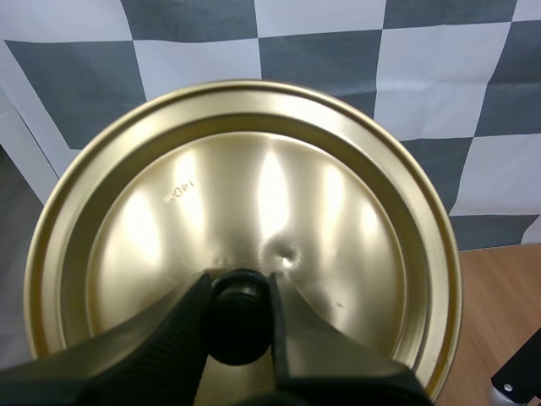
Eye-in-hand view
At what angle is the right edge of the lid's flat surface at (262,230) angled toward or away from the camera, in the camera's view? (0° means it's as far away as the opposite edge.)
1 degree toward the camera
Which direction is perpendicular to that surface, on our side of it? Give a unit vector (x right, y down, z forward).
(0.01, -0.05, -1.00)
